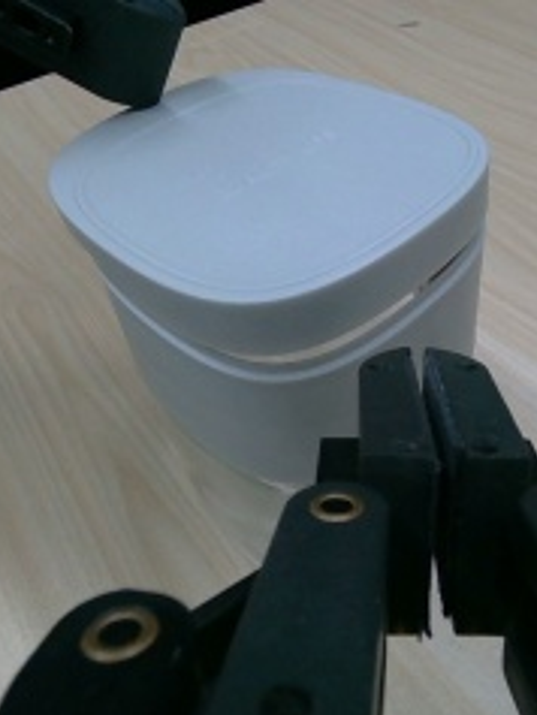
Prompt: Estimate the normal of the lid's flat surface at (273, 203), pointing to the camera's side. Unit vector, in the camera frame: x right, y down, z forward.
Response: x=-0.19, y=-0.68, z=-0.71

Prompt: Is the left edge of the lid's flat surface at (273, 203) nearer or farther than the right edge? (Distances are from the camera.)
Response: farther

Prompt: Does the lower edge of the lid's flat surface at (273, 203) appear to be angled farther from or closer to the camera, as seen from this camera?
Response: closer

